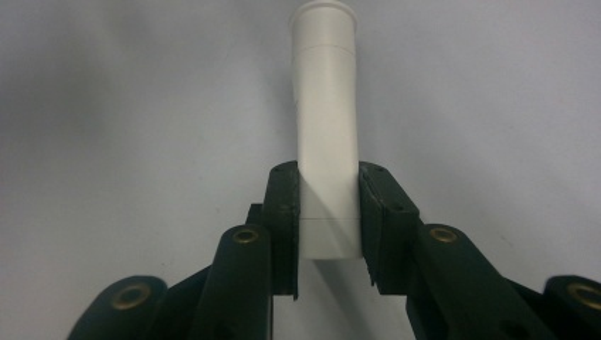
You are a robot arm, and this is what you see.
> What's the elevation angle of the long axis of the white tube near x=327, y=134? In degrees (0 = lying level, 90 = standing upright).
9°.
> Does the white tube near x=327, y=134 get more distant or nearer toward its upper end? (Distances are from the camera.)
More distant.
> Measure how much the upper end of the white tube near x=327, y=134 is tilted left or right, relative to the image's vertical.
Left by 1°.
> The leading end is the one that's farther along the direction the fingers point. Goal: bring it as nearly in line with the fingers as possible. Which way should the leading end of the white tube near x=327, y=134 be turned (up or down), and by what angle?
Turn it down by 60°.
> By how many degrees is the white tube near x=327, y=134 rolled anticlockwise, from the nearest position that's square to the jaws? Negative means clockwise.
0
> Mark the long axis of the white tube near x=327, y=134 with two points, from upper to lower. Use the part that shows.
x=324, y=0 and x=329, y=258
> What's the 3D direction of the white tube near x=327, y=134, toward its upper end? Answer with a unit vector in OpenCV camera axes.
x=0.00, y=-0.98, z=0.20
